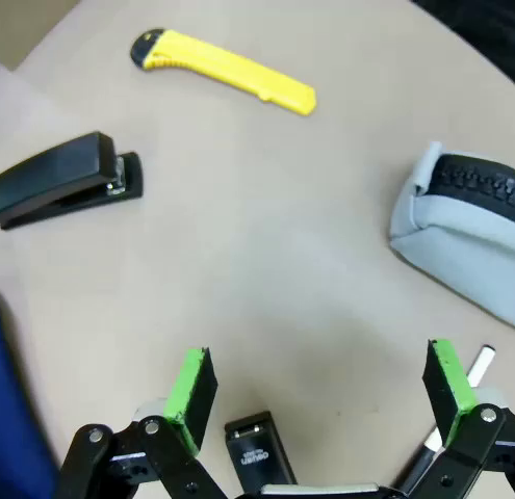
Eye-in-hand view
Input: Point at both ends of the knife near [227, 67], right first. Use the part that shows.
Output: [317, 104] and [135, 37]
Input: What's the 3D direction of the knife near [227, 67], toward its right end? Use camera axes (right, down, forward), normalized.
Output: x=0.92, y=0.39, z=0.04
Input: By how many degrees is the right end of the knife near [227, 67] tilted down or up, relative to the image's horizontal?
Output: 20° down
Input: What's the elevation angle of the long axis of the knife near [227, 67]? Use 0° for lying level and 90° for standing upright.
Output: 4°
